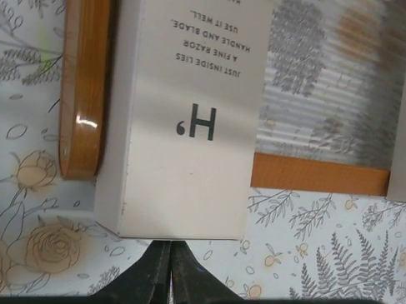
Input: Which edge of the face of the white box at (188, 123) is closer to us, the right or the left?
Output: The left edge
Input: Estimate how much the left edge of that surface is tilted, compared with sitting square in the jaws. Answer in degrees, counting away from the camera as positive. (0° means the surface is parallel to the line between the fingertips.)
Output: -26
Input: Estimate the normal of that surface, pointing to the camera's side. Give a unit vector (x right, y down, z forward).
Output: (0.51, 0.01, -0.86)
